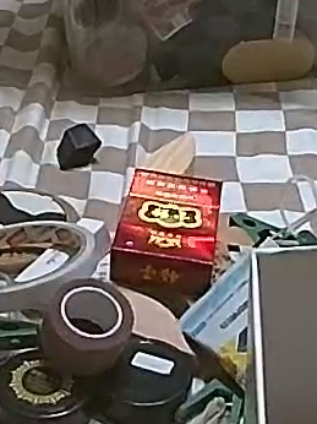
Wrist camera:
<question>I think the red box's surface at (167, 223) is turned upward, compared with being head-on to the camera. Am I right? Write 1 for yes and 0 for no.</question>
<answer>1</answer>
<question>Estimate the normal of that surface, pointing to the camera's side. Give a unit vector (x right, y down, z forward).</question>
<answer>[0.09, -0.83, -0.55]</answer>
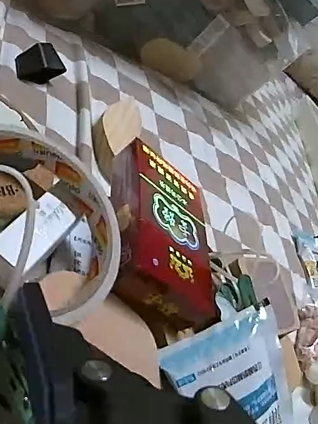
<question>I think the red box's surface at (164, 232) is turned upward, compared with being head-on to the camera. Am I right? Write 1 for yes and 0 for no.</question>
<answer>1</answer>
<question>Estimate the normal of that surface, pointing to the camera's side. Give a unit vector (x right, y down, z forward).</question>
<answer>[0.71, -0.51, -0.48]</answer>
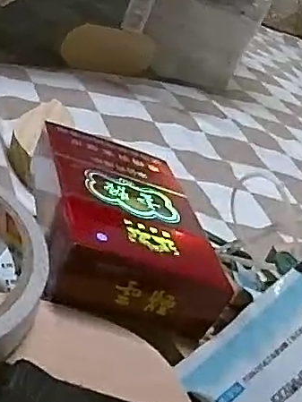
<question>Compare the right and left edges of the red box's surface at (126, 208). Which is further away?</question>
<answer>right</answer>
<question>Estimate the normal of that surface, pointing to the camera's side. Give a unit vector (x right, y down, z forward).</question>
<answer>[0.44, -0.81, -0.39]</answer>
